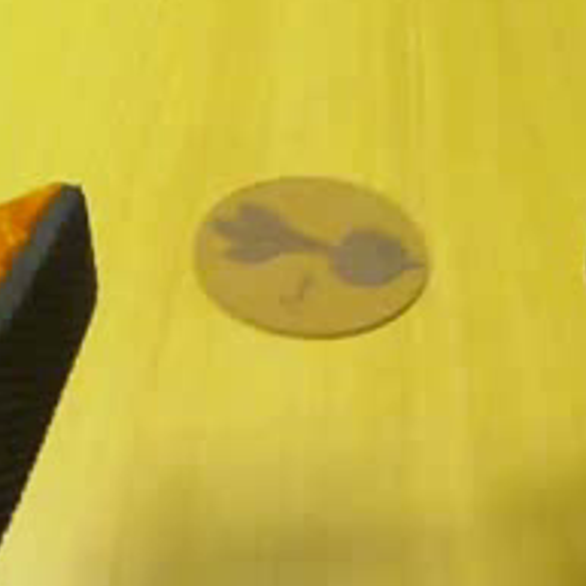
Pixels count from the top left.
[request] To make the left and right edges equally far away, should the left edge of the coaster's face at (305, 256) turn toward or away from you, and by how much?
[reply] Turn it away from me by 5 deg.
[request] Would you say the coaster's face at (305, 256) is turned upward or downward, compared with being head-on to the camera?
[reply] Upward.
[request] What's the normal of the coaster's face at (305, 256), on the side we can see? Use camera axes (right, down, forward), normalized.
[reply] (0.06, -0.55, -0.83)
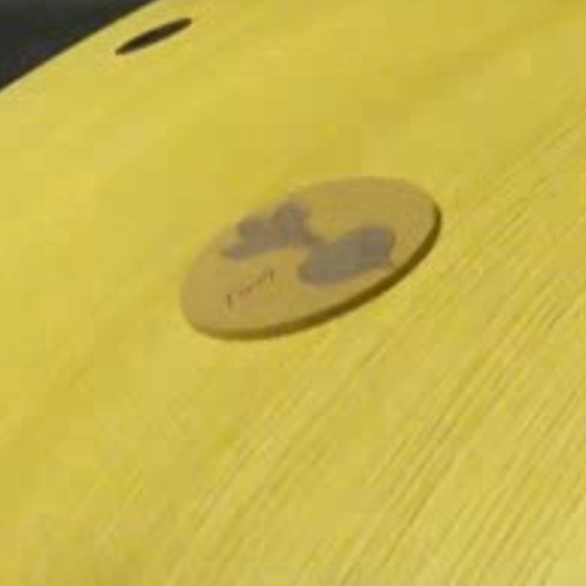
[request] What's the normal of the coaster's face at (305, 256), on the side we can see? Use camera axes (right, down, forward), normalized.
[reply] (-0.36, -0.76, -0.54)
